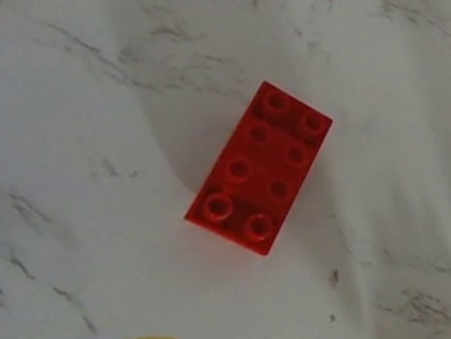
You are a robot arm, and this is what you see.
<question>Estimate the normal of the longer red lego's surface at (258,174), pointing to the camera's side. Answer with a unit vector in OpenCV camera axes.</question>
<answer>x=0.17, y=-0.25, z=-0.95</answer>
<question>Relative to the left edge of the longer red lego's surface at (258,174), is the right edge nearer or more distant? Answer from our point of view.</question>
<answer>More distant.</answer>
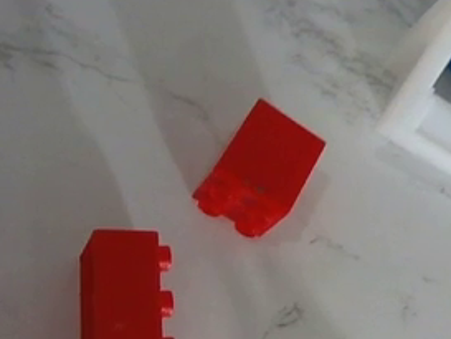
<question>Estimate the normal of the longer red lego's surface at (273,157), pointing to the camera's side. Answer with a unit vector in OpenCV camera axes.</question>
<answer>x=0.29, y=-0.36, z=-0.89</answer>
